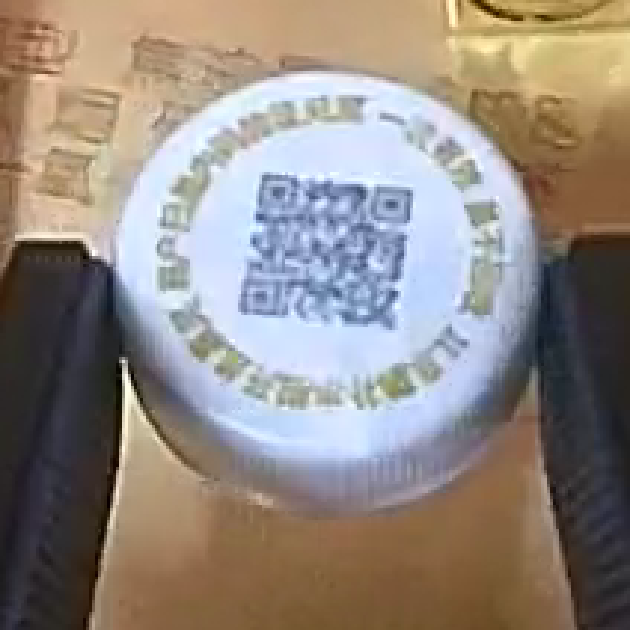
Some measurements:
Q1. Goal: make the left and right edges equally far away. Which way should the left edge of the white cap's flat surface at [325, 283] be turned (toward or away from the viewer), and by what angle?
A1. turn it toward the viewer by 3 degrees

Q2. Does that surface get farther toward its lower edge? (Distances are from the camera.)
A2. no

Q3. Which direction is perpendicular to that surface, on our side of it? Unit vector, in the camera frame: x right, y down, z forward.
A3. [-0.06, -0.37, -0.93]

